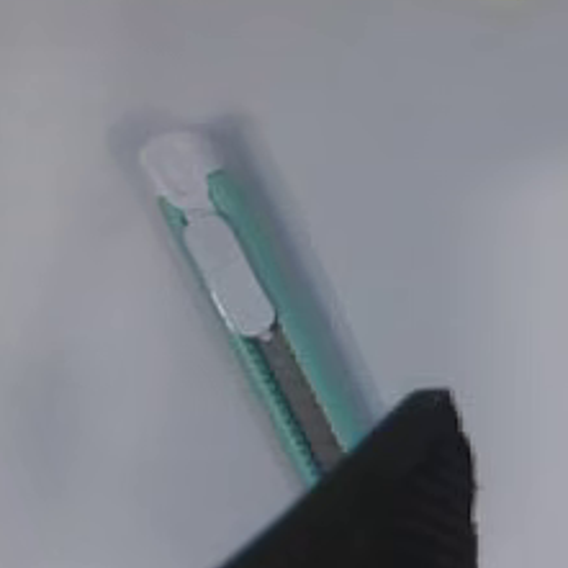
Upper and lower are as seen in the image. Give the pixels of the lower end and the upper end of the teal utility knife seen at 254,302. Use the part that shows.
340,467 and 165,134
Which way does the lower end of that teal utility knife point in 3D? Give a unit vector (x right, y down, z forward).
x=0.45, y=0.89, z=0.00
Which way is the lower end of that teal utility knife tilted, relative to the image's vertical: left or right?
Right
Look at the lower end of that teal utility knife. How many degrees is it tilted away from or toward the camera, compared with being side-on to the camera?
0 degrees
